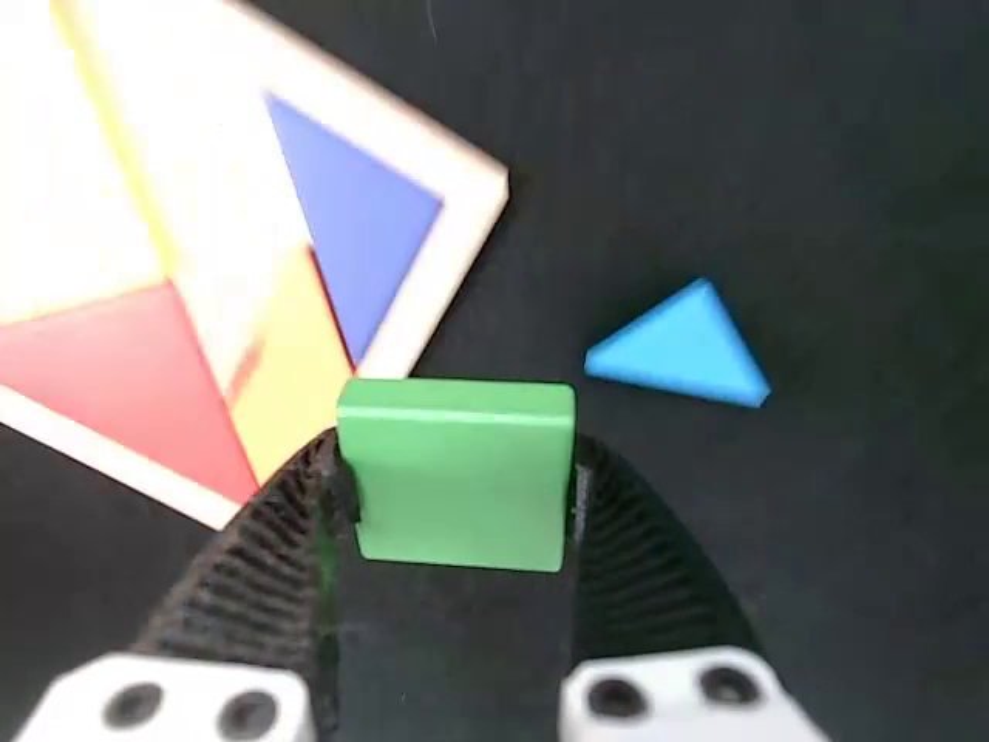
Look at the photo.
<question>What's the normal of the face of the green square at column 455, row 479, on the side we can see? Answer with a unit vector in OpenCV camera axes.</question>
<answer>(-0.14, 0.54, -0.83)</answer>
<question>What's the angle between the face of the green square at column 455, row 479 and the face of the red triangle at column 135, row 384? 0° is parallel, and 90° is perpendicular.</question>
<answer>12°</answer>
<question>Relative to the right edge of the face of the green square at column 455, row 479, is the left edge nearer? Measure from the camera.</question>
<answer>no</answer>
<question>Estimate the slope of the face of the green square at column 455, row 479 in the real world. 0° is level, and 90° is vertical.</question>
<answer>12°</answer>
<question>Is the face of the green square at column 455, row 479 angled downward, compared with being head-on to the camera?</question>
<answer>yes</answer>
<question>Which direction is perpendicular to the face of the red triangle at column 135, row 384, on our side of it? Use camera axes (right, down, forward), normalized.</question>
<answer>(-0.02, 0.39, -0.92)</answer>
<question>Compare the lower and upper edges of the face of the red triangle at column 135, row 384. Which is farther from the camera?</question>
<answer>lower</answer>
